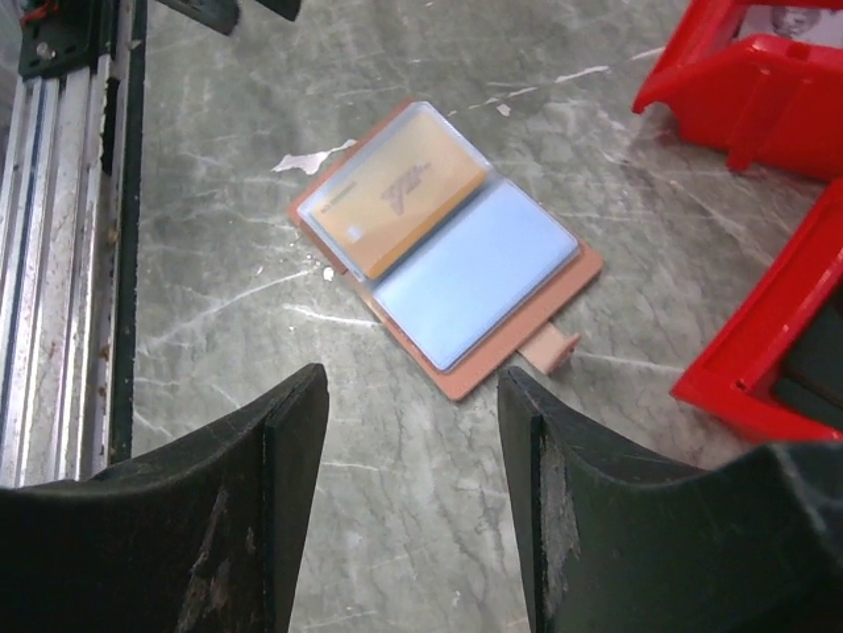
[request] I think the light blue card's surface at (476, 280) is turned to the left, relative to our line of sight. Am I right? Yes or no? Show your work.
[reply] Normal (right, down, forward): (-0.25, -0.28, -0.93)
Result: yes
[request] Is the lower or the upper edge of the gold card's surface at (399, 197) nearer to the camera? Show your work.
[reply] Normal (right, down, forward): (-0.11, -0.14, -0.98)
Result: the lower edge
